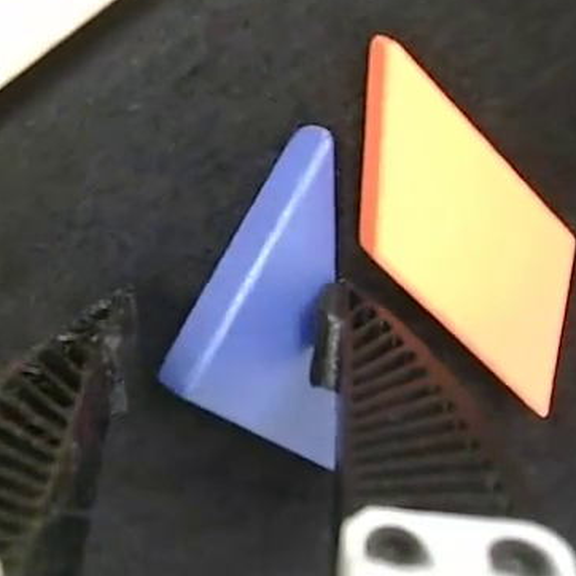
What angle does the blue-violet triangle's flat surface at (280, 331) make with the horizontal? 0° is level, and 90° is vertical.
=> 18 degrees.
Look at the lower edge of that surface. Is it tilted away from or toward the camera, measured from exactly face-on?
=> Away from the camera.
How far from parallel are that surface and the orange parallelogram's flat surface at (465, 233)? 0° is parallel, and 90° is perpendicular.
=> 10 degrees.
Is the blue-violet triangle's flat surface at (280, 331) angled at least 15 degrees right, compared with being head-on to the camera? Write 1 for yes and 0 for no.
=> 1
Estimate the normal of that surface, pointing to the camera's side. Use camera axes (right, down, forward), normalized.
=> [0.50, 0.40, -0.77]
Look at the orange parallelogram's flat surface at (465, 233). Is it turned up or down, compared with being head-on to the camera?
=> Down.
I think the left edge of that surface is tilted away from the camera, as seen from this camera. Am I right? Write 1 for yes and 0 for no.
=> 0
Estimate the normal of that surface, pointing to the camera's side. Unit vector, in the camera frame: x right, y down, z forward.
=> [0.37, 0.33, -0.87]
